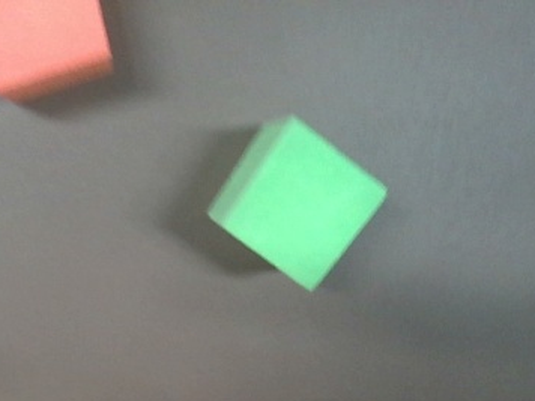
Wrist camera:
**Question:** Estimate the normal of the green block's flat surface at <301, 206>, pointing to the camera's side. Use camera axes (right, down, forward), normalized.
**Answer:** (0.21, 0.06, -0.98)

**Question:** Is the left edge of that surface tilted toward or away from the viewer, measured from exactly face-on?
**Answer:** Toward

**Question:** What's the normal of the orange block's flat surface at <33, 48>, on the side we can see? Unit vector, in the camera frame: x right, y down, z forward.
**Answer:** (0.25, 0.08, -0.97)

